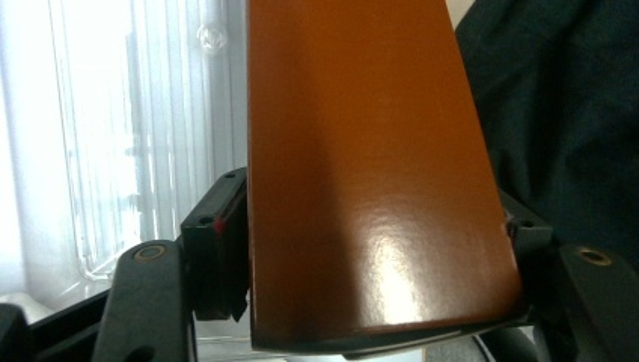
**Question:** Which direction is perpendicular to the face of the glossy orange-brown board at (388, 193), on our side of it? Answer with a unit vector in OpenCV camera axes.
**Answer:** x=0.05, y=-0.27, z=-0.96

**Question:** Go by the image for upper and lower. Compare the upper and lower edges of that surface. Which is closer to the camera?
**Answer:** the lower edge

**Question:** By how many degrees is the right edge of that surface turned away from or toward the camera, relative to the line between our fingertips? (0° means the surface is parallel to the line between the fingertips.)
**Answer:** away from the camera by 3 degrees

